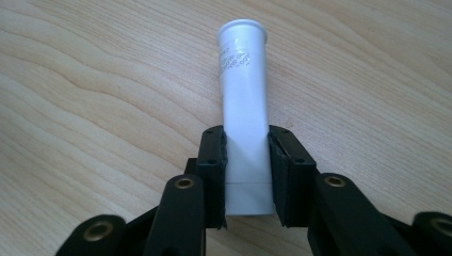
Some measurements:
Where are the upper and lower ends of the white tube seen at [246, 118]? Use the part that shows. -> [242, 19] and [249, 214]
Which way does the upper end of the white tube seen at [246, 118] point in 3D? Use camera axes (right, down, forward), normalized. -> x=-0.01, y=-0.97, z=0.23
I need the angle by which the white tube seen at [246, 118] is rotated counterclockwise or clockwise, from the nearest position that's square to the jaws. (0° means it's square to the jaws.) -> counterclockwise by 1°
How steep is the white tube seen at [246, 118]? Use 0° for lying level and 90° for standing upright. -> 7°
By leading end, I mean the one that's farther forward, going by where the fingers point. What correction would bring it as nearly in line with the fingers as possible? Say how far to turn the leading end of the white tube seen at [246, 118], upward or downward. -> turn it downward by 59°
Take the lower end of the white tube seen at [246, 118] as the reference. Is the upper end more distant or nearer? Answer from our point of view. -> more distant
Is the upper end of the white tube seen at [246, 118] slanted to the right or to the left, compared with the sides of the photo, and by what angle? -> to the left by 2°
